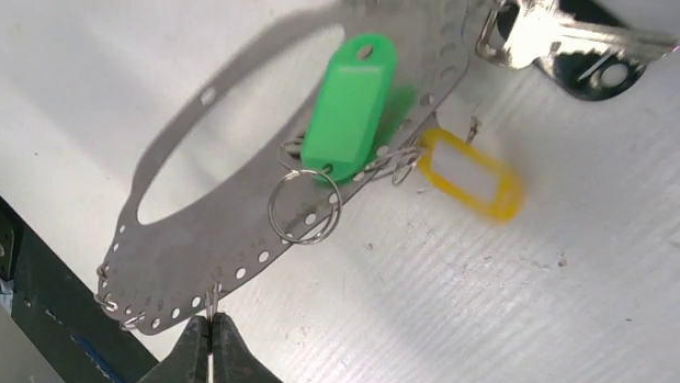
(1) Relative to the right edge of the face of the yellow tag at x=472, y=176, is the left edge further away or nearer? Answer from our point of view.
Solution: further away
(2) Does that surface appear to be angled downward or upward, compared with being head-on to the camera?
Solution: downward
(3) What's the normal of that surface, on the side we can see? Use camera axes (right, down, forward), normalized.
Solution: x=-0.41, y=0.19, z=-0.89
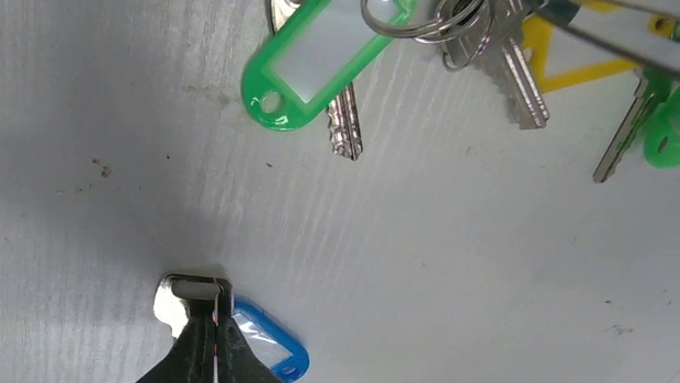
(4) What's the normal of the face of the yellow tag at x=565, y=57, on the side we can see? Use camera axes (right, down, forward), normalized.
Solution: x=0.47, y=0.43, z=-0.77
